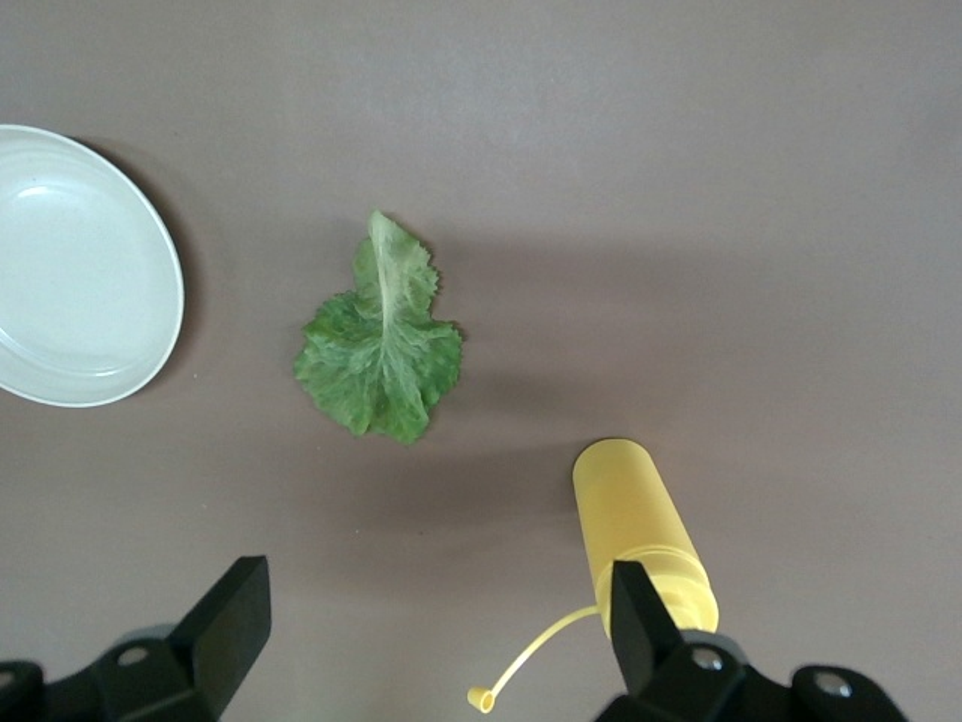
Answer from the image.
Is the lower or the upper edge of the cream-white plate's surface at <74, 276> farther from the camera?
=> lower
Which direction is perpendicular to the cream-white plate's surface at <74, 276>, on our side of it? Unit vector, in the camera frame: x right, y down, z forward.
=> [-0.04, 0.31, -0.95]
